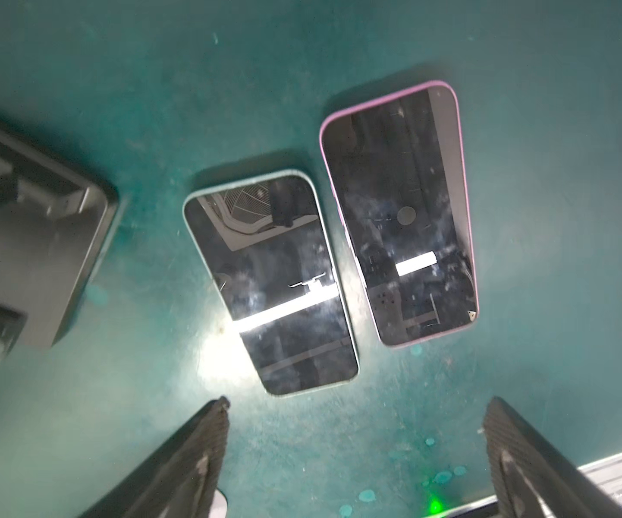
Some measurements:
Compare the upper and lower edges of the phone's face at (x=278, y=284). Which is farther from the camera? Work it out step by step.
Normal (right, down, forward): [-0.05, 0.46, -0.89]
Result: lower

